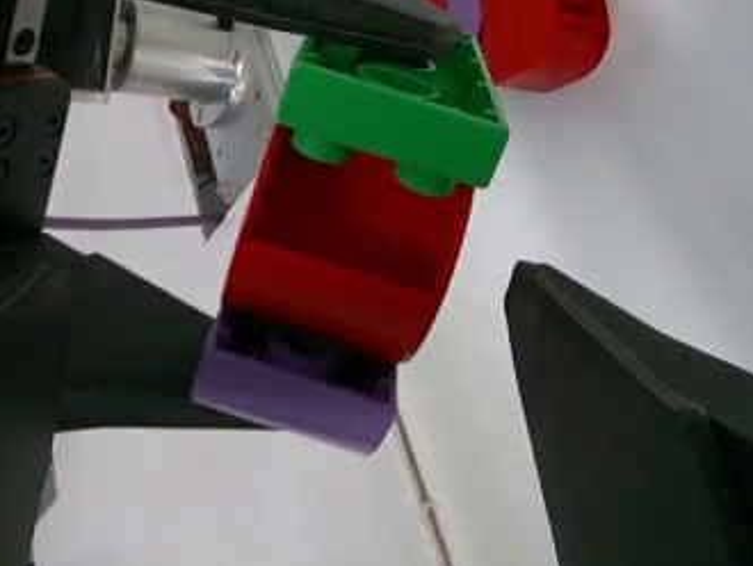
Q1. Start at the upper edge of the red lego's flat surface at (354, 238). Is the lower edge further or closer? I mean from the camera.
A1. Further

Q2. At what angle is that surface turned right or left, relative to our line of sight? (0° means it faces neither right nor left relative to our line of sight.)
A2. Right by 1 degree

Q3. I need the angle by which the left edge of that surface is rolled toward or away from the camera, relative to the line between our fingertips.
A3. Away from the camera by 3 degrees

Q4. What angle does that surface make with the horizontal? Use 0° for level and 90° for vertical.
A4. 56 degrees

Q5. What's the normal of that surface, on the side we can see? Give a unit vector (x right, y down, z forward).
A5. (0.04, 0.24, -0.97)

